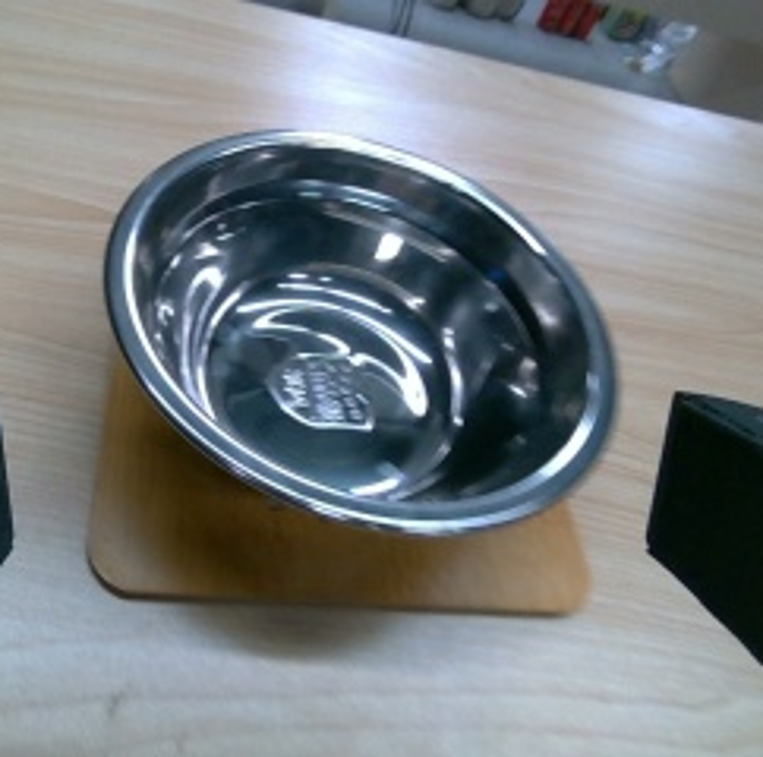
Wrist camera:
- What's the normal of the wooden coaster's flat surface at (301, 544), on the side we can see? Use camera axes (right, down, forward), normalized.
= [0.33, -0.59, -0.74]
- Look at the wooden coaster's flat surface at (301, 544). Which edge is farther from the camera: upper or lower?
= The upper edge
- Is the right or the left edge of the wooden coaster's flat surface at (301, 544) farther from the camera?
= The right edge
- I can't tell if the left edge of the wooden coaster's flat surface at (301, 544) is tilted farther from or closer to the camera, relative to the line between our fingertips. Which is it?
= Closer
